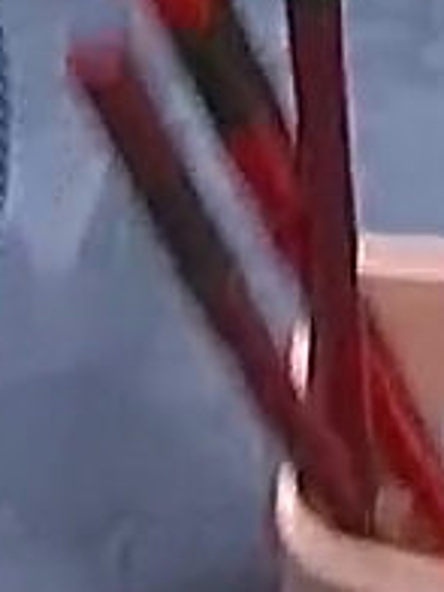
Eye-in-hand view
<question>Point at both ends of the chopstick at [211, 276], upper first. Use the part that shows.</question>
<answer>[85, 33] and [344, 514]</answer>
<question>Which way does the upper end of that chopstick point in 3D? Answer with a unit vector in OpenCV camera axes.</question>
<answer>(-0.34, -0.65, -0.68)</answer>
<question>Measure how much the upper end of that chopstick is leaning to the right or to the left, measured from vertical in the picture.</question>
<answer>left by 28 deg</answer>
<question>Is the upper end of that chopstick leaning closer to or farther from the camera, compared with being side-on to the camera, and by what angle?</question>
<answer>closer by 43 deg</answer>
